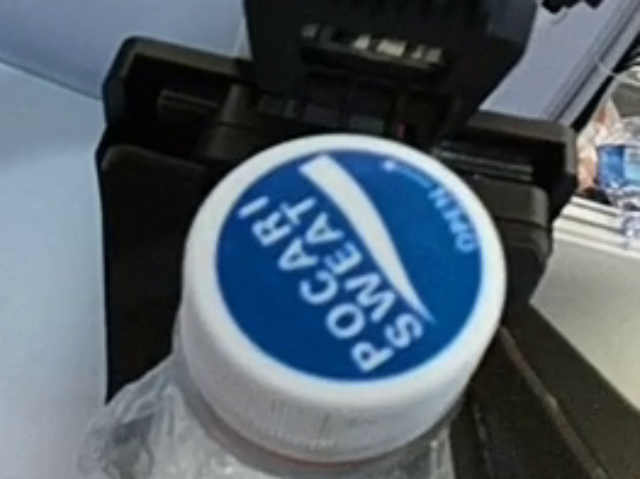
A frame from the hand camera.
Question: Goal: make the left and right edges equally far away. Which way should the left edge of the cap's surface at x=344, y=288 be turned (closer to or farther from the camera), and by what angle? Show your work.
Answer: Normal (right, down, forward): [0.08, -0.29, -0.95]
Result: Turn it 6° farther from the camera

